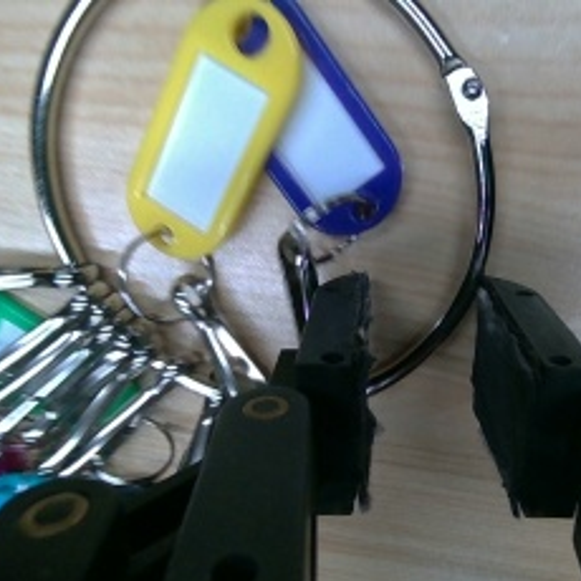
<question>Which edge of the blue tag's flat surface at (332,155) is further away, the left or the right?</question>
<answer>The left edge</answer>
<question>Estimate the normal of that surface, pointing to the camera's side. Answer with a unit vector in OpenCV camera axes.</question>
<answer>[-0.26, 0.30, -0.92]</answer>
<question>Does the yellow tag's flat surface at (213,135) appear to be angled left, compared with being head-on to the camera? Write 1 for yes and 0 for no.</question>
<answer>1</answer>
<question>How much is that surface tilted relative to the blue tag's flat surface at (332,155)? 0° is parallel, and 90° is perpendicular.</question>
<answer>2 degrees</answer>
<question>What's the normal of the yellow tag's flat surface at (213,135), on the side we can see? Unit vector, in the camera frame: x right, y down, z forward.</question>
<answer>[-0.23, 0.33, -0.92]</answer>
